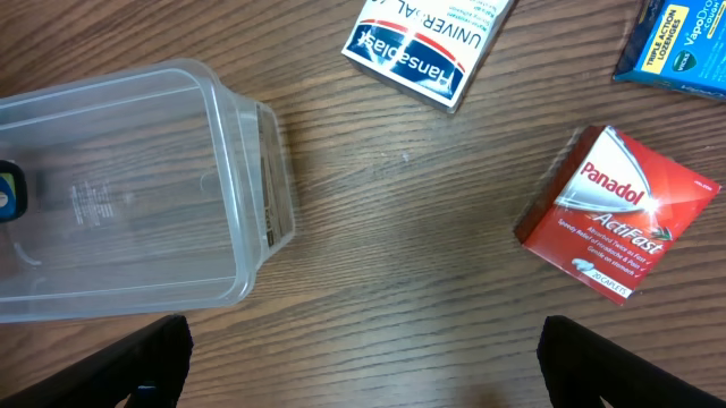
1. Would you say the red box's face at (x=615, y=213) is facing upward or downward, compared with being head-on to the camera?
Down
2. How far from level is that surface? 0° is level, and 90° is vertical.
2 degrees
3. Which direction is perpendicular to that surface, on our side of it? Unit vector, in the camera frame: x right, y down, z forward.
[-0.22, 0.13, -0.97]
